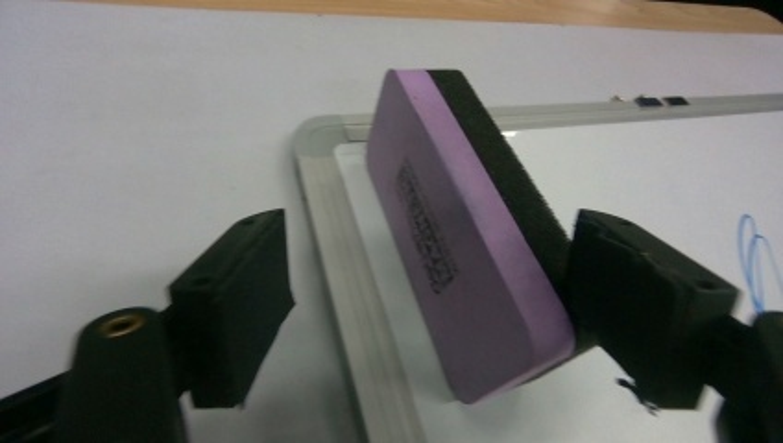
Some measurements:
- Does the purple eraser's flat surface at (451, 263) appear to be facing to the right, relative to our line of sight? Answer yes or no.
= No.
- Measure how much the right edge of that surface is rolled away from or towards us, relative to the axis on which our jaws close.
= Towards by 66 deg.
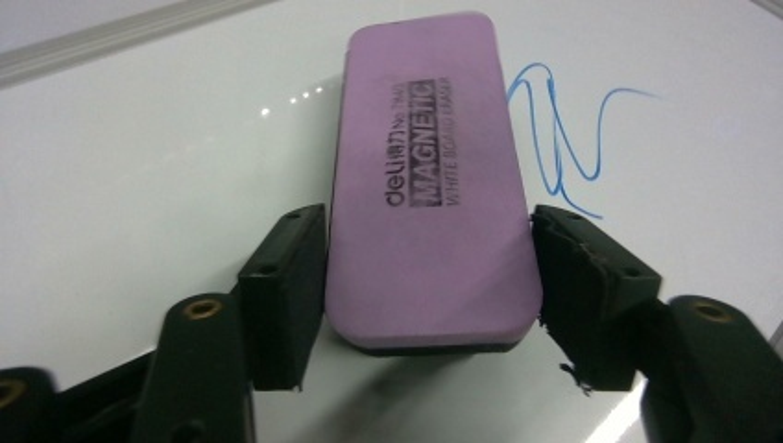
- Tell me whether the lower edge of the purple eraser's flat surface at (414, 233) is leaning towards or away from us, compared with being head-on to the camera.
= Towards.
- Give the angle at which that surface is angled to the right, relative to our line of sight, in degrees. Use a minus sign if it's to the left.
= 0
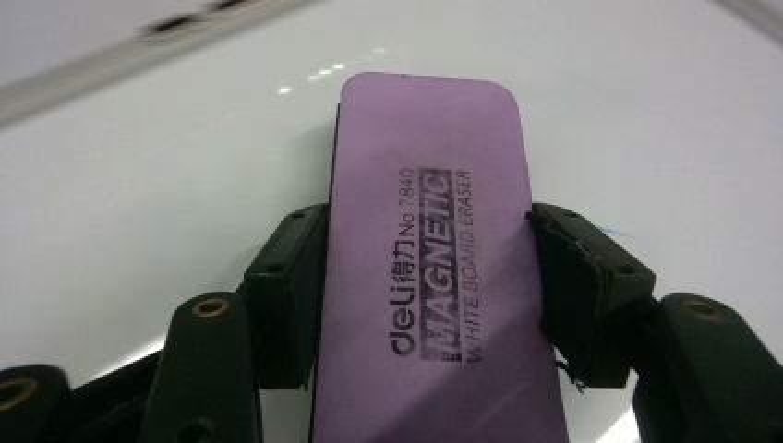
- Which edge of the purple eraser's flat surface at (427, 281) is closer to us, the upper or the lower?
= Lower.
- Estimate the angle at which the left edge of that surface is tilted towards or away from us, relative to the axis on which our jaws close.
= Towards by 6 deg.
